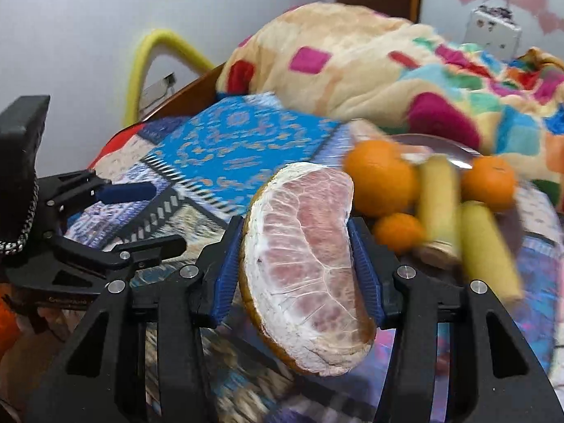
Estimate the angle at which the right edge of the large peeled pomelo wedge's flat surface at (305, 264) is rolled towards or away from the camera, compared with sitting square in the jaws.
Away by 17°
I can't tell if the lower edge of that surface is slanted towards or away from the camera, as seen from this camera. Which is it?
Towards
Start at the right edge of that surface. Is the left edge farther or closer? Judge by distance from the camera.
Closer
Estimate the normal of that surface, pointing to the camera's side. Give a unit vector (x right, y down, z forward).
x=0.25, y=-0.52, z=-0.82
